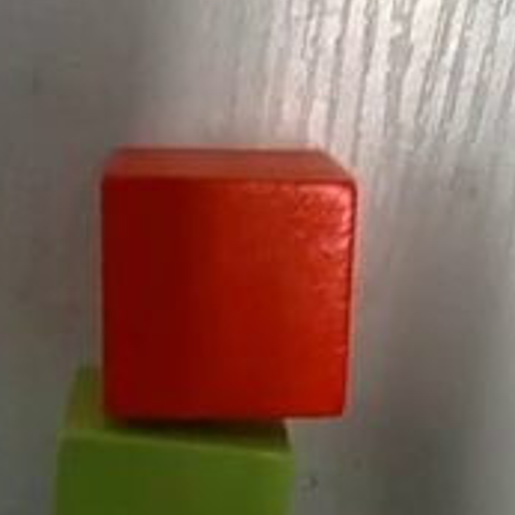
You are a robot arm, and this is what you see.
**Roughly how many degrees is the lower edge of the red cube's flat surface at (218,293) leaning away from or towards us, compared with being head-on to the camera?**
12 degrees away

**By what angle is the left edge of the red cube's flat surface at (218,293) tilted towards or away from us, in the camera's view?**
3 degrees towards

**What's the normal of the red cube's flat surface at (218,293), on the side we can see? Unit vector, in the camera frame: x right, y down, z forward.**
(0.08, 0.17, -0.98)

